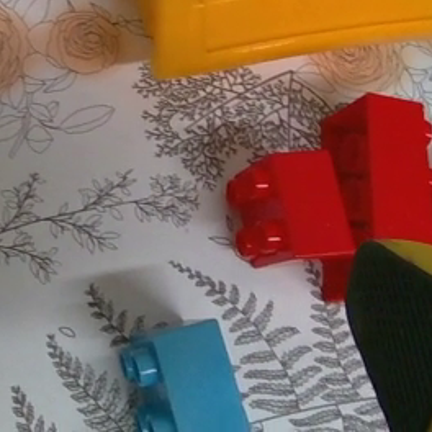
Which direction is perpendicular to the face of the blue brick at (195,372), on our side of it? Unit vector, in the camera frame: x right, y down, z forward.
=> [0.33, -0.17, -0.93]
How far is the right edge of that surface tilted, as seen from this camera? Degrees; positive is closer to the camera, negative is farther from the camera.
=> -17
